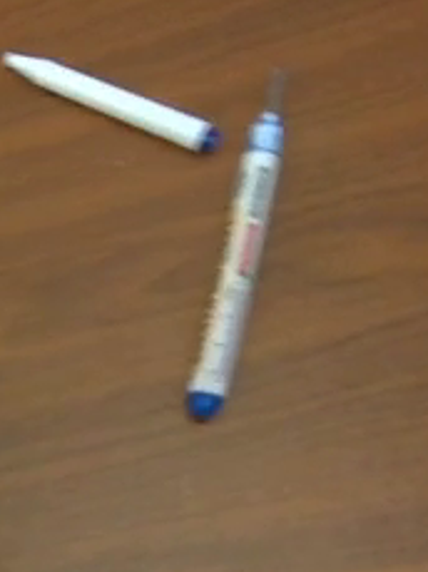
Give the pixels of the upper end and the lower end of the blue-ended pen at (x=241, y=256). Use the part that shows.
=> (x=280, y=73) and (x=205, y=421)
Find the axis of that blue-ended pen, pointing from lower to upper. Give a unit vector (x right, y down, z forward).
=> x=0.15, y=-0.90, z=0.40
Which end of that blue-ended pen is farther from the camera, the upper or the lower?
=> Upper
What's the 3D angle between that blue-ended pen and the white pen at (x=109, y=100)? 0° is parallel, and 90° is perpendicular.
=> 71 degrees
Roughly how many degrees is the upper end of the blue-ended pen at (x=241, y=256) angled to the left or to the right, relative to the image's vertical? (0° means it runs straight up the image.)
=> Right by 12 degrees
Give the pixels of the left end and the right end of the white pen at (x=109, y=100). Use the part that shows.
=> (x=3, y=57) and (x=218, y=144)
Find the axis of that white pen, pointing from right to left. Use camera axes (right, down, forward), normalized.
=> x=-0.88, y=-0.45, z=0.12
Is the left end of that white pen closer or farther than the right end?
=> Farther
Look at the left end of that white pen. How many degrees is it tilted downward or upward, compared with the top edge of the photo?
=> Up by 22 degrees
